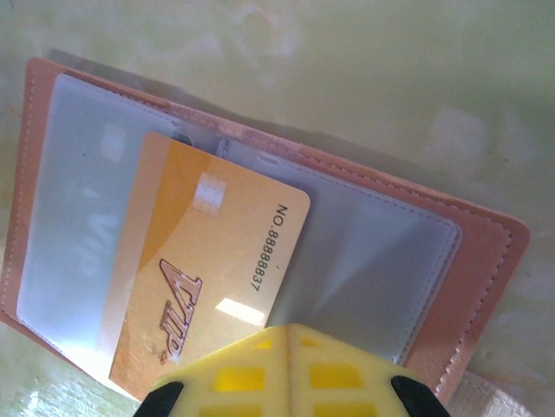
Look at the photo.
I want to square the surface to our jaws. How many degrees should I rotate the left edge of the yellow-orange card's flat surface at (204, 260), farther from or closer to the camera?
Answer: Turn it closer to the camera by 15 degrees.
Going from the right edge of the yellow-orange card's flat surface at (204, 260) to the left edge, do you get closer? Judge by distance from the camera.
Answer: No.
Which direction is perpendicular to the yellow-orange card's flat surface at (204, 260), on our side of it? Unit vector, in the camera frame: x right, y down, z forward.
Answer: [-0.28, 0.06, -0.96]
